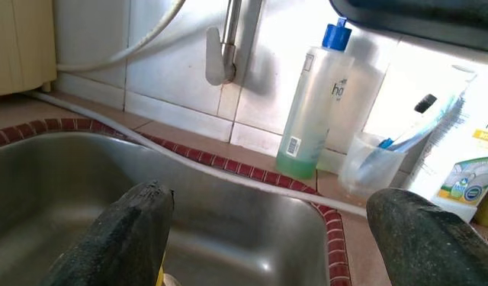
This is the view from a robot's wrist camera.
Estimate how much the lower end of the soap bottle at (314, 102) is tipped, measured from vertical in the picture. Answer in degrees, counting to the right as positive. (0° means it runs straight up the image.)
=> -19
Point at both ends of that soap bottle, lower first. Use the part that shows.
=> (289, 175) and (343, 17)
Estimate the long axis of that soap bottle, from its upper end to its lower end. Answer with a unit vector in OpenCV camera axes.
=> [-0.25, 0.93, 0.26]
